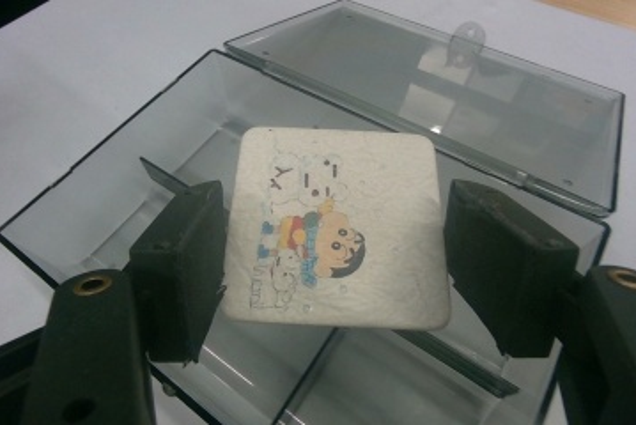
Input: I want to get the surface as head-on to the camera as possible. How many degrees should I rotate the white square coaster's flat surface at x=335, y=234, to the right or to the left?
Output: turn it left by 5 deg
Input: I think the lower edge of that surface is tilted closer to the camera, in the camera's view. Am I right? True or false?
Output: true
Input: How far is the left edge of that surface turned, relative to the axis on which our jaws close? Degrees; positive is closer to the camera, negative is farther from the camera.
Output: 1
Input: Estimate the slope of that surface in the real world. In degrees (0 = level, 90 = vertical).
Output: 11 deg
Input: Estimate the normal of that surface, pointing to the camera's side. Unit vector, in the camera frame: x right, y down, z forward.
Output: (0.04, -0.35, -0.93)
